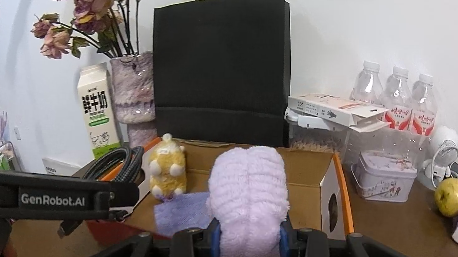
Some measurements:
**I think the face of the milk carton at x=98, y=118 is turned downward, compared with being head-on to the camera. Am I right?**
yes

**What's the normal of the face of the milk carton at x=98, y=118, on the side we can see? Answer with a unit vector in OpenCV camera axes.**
x=0.33, y=0.29, z=-0.90

